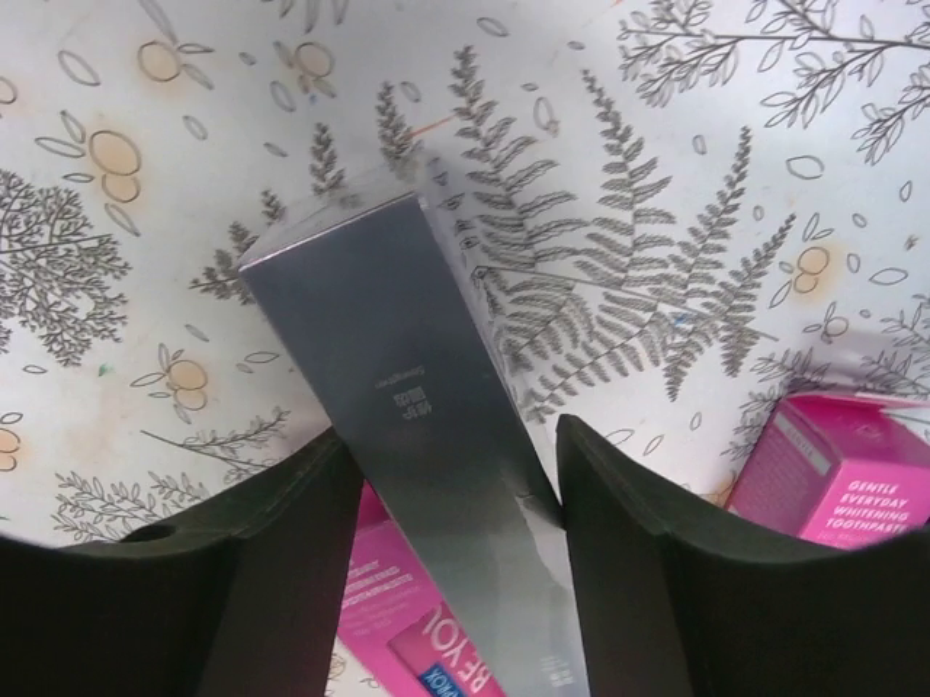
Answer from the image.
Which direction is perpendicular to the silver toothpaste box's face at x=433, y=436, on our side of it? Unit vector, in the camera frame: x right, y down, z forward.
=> x=0.03, y=0.45, z=-0.89
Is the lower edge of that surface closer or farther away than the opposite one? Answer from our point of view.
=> farther away
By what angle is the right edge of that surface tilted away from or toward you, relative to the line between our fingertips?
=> away by 2°
